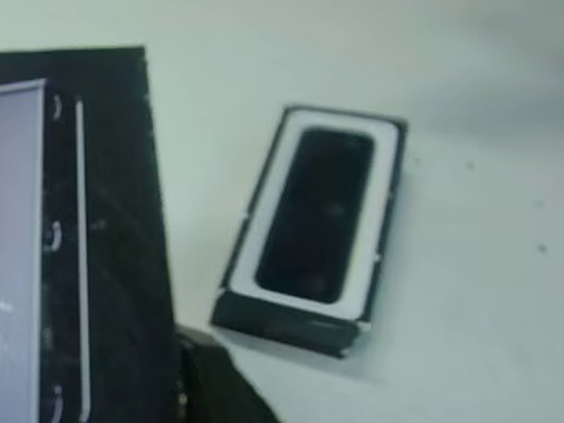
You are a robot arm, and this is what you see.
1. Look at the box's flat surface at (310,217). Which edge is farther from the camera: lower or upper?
The upper edge.
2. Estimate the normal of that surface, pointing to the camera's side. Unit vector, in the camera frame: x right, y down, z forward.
x=0.18, y=-0.70, z=-0.69
